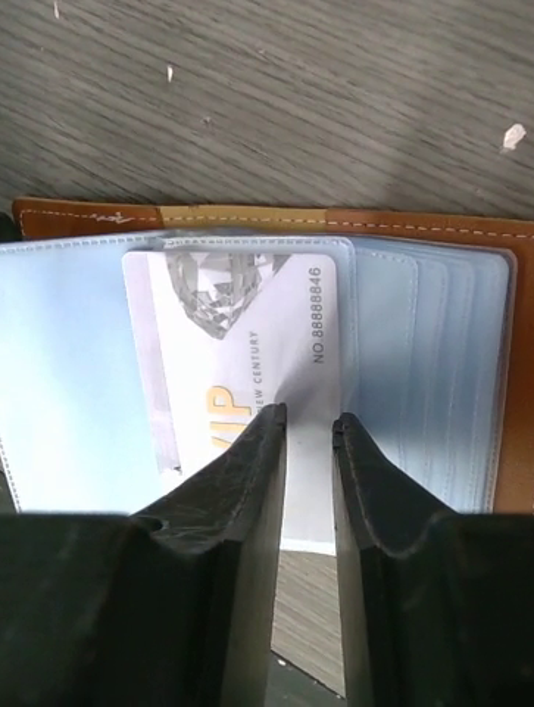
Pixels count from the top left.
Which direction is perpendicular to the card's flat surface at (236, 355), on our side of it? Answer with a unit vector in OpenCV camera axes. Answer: [-0.34, 0.42, -0.84]
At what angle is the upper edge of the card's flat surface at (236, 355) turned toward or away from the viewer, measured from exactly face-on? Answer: toward the viewer by 27 degrees
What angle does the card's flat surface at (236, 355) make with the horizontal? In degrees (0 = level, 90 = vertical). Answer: 7 degrees
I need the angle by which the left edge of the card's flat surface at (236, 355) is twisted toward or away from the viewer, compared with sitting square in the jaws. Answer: away from the viewer by 15 degrees
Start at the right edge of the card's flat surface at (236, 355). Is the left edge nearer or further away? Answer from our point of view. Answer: further away
